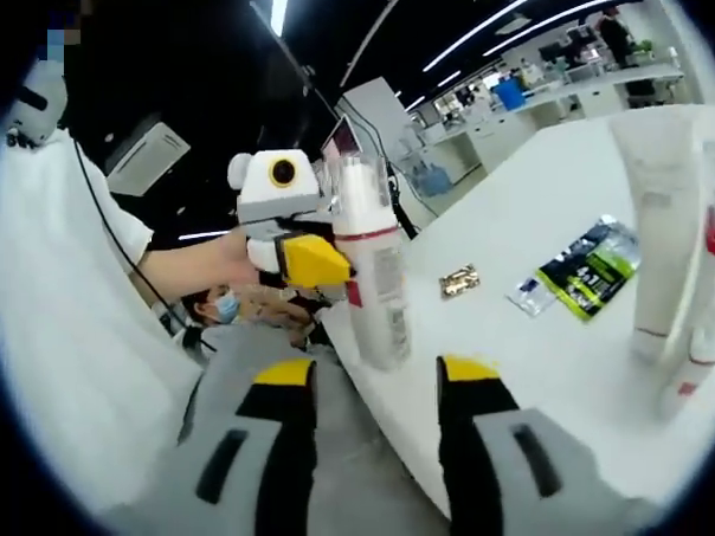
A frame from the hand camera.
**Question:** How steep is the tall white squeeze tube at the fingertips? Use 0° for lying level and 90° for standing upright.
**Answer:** 62°.

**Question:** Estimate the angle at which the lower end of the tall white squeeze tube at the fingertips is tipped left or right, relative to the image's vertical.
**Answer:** 8° right.

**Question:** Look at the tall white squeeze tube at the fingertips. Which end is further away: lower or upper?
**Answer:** Lower.

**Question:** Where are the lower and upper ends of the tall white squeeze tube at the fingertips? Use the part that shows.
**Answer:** (388, 370) and (356, 154)

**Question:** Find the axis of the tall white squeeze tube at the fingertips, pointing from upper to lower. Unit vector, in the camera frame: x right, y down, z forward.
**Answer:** x=0.15, y=0.97, z=0.17

